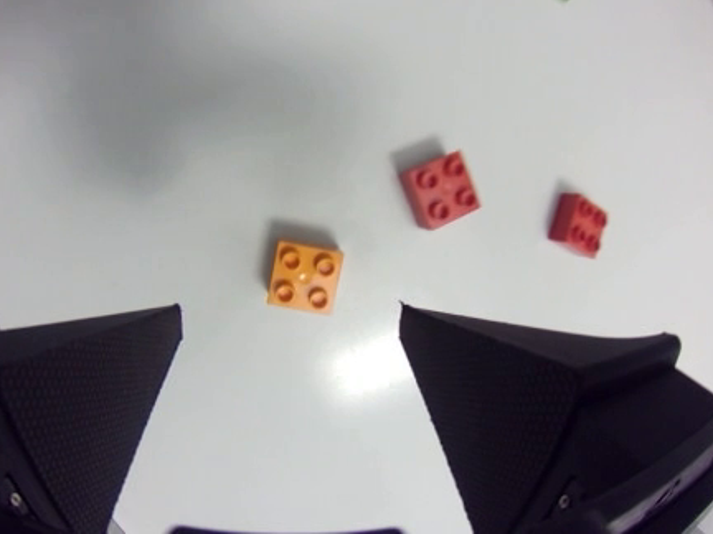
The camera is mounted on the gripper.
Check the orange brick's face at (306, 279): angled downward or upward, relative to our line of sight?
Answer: Down
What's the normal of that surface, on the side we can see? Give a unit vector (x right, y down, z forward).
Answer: [0.18, 0.16, -0.97]
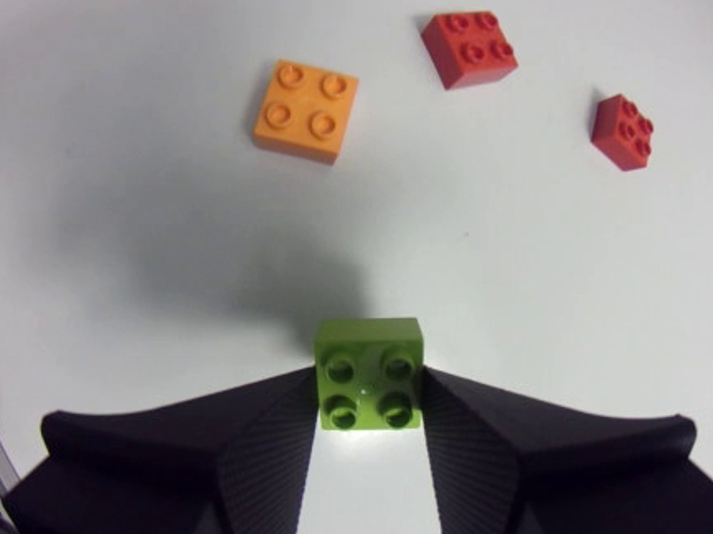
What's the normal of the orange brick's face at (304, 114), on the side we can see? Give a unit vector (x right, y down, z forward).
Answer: [0.16, 0.04, -0.99]
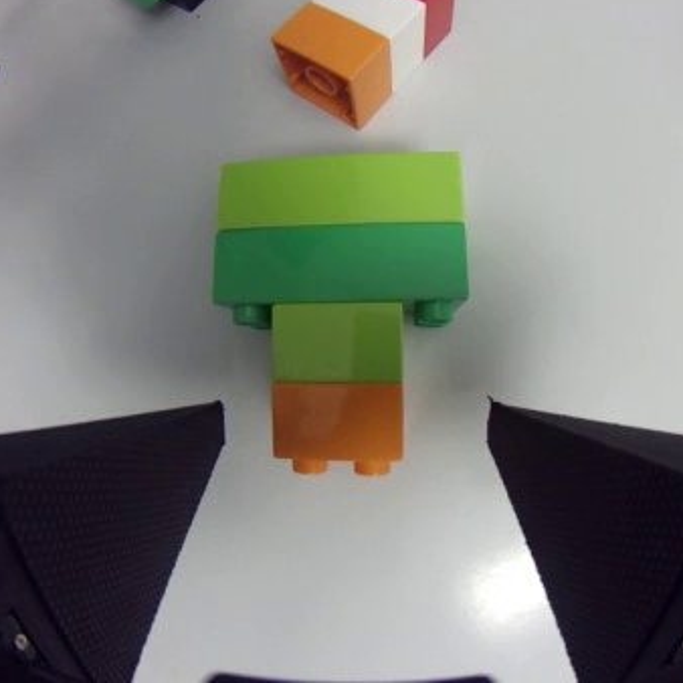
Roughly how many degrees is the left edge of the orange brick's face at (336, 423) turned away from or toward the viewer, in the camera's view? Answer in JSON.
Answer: {"direction": "away", "degrees": 7}
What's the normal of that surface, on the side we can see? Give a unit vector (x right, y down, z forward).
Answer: [-0.11, 0.00, -0.99]
